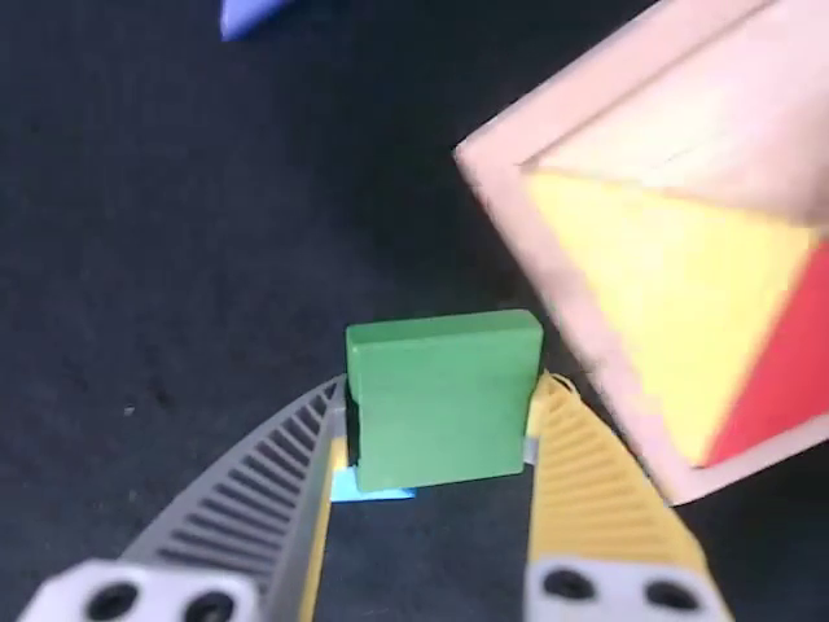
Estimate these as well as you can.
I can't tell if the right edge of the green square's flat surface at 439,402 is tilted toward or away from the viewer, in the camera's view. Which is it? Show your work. Normal (right, down, forward): (0.15, 0.47, -0.87)
Result: Away
